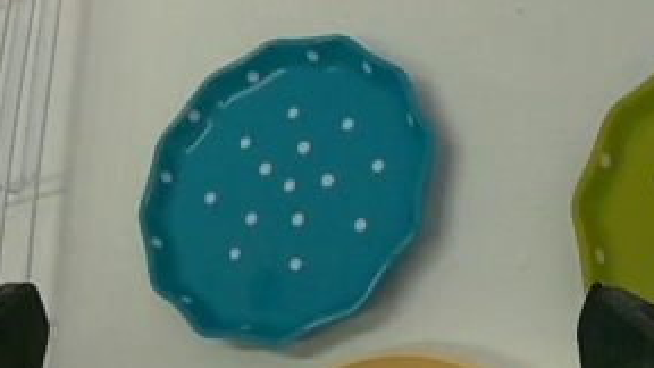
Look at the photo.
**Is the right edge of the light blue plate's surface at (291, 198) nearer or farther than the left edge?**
nearer

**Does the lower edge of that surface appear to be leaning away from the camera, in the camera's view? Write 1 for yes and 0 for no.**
0

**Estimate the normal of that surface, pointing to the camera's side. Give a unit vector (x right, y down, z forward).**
x=-0.44, y=-0.36, z=-0.83

